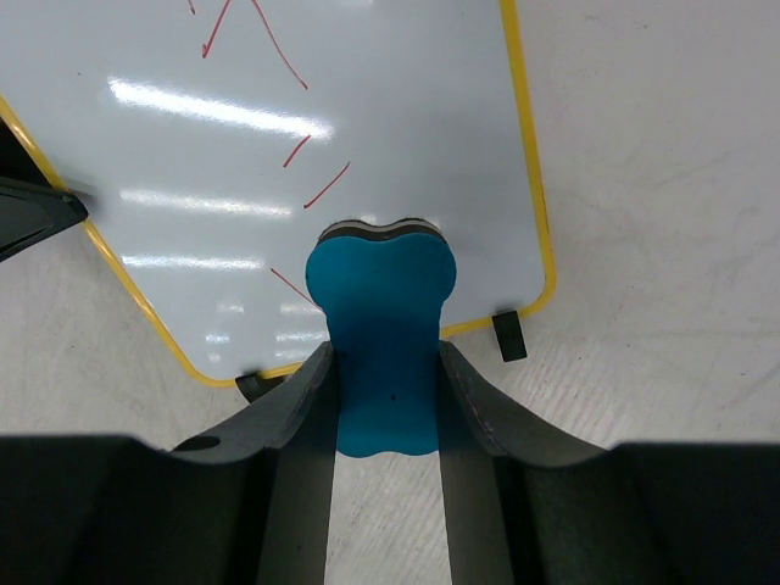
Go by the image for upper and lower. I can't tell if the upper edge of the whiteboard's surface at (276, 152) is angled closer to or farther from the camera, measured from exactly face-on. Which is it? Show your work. Normal (right, down, forward): (0.01, 0.52, -0.86)
Result: closer to the camera
